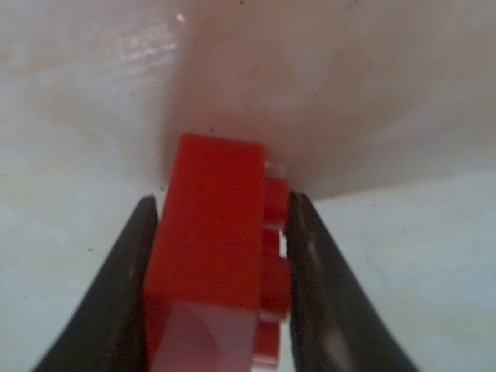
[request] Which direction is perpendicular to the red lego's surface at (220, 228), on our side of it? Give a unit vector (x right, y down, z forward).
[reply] x=0.11, y=-0.57, z=-0.81
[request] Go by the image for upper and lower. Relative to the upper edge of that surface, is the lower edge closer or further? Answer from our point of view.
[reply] closer
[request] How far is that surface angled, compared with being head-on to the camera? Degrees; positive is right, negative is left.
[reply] 5
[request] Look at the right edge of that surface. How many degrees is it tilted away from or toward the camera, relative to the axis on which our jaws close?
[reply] away by 4°
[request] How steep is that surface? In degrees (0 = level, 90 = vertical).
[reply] 87°
